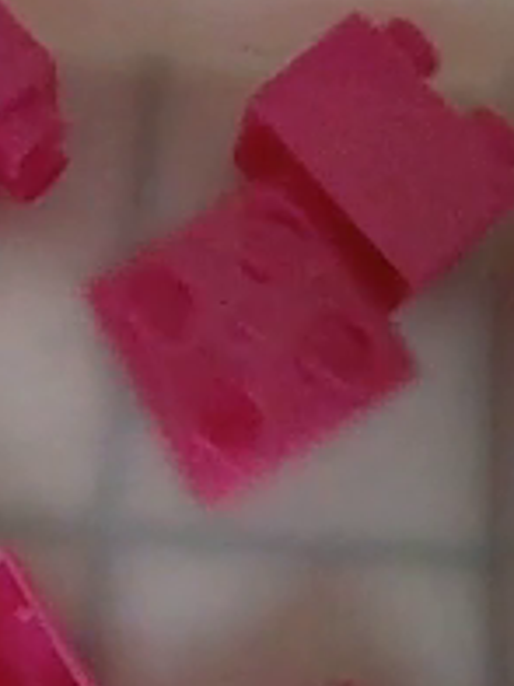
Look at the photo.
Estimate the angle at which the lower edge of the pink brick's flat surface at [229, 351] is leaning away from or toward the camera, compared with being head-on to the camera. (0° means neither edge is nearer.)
Toward the camera by 10 deg

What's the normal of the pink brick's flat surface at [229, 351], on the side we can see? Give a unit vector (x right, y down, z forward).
x=0.00, y=-0.18, z=-0.98

